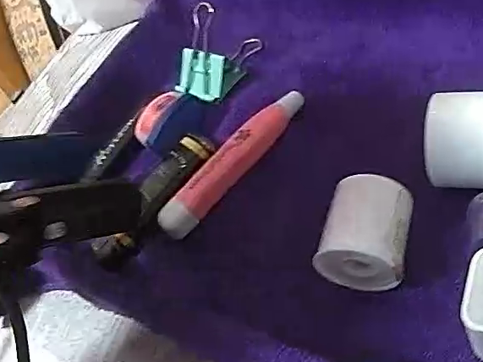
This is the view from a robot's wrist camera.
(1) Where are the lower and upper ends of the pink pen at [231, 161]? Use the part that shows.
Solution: [166, 232] and [301, 93]
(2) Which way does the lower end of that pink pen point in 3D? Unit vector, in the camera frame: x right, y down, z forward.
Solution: (-0.69, 0.70, -0.17)
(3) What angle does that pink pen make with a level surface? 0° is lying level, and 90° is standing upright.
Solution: 0 degrees.
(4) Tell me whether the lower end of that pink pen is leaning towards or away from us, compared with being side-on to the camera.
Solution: Towards us.
